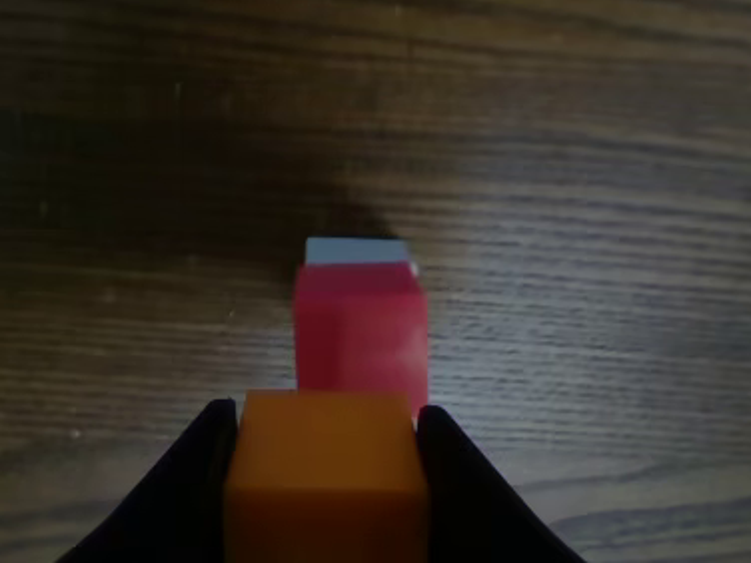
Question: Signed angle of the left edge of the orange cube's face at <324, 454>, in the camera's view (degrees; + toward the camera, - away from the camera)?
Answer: 0

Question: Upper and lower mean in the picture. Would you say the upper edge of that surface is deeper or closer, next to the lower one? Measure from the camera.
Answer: deeper

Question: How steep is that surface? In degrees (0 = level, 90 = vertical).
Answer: 83°

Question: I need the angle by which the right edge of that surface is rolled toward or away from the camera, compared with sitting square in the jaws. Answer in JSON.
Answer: {"direction": "none", "degrees": 0}

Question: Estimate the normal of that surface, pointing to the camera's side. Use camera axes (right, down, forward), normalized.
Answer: x=0.02, y=-0.93, z=-0.36

